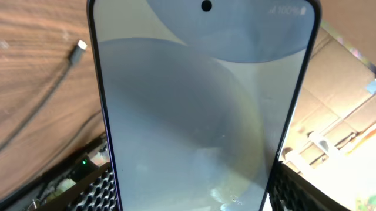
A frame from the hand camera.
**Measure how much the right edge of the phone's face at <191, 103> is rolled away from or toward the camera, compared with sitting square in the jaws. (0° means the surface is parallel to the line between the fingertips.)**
Toward the camera by 1°.

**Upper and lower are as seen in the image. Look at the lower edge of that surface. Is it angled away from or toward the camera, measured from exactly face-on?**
Away from the camera.

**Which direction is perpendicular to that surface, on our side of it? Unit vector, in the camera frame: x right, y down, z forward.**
[-0.02, 0.39, -0.92]

